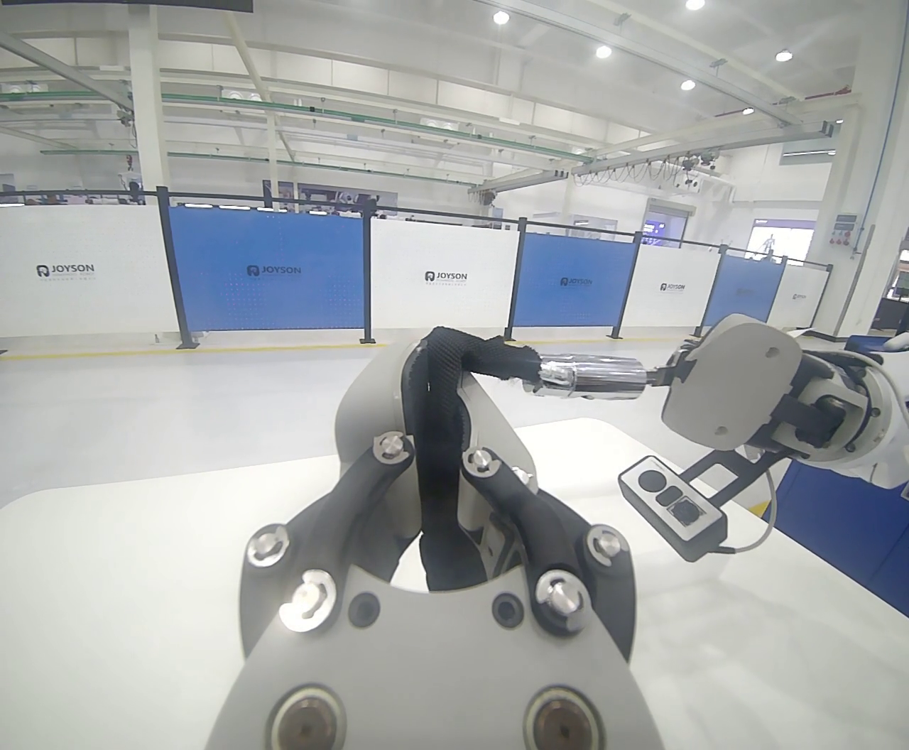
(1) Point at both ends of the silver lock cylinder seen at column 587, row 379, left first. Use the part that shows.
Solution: column 532, row 376 and column 648, row 381
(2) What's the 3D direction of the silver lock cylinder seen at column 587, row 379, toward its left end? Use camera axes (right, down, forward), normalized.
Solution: (-0.97, -0.04, -0.22)
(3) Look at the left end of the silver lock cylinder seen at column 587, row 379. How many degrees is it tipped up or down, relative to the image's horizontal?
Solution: 2° up
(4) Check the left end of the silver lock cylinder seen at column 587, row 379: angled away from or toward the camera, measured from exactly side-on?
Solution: toward
